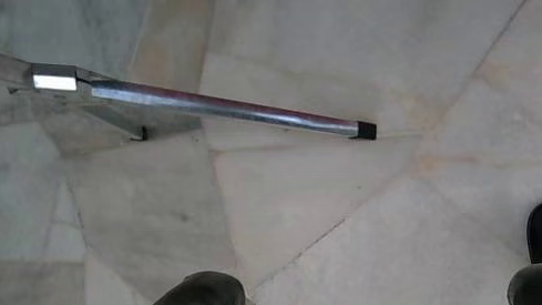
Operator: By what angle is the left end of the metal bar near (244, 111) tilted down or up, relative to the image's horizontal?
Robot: Up by 9 degrees
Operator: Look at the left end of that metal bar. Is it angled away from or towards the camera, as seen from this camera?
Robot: Towards the camera
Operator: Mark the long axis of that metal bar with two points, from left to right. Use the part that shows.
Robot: (90, 87) and (376, 132)
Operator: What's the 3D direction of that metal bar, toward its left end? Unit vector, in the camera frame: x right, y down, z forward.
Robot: (-0.87, -0.07, -0.49)
